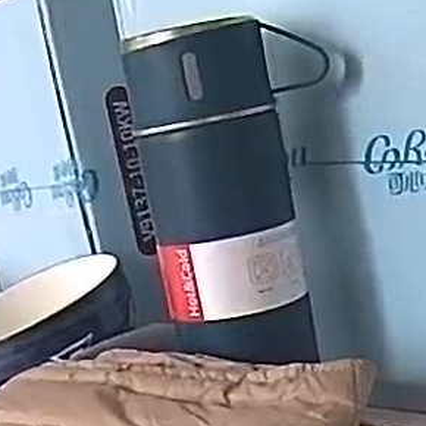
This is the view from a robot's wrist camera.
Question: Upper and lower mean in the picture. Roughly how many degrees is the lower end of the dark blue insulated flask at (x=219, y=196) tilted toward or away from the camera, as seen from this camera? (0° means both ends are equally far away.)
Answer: away by 6°

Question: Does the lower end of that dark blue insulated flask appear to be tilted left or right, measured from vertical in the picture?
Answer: right

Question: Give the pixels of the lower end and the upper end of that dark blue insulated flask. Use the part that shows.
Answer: (x=247, y=373) and (x=194, y=23)

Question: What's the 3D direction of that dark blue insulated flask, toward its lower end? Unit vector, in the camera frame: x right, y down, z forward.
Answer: (0.16, 0.98, 0.11)

